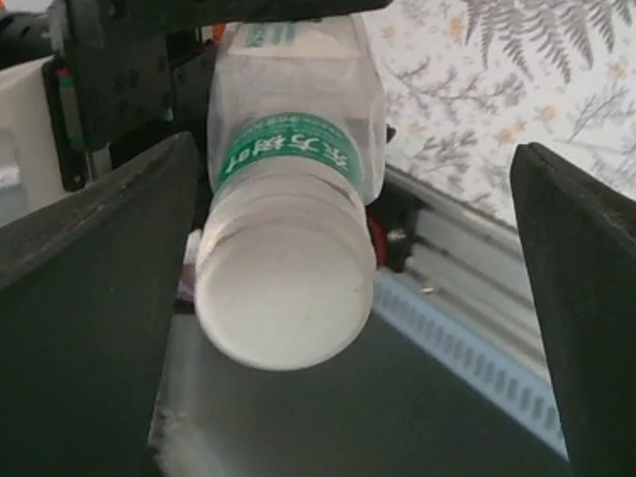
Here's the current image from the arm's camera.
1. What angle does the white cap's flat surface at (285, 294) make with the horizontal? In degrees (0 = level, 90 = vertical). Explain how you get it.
Normal (right, down, forward): [-0.02, 0.50, -0.87]
Up: [-0.82, 0.14, -0.56]
Result: 55 degrees.
